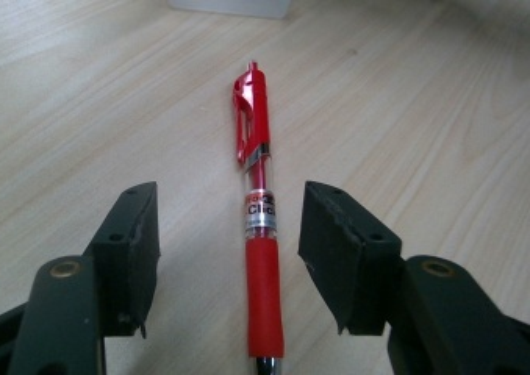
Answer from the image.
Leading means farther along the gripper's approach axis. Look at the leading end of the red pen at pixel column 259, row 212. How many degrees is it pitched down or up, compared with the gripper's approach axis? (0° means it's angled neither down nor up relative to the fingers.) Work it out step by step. Ends: upper column 249, row 62; lower column 268, row 374
Axis, lower to upper (right, down, forward): (-0.06, -0.88, 0.46)
Fingers: (-0.18, -0.30, 0.94)
Result: 45 degrees up
